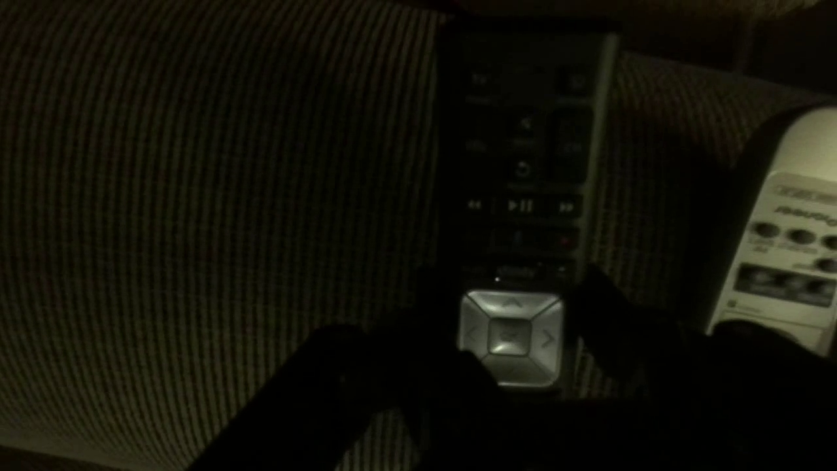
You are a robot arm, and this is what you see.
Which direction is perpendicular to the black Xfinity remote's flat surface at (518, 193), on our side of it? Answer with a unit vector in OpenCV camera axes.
(-0.09, 0.21, -0.97)

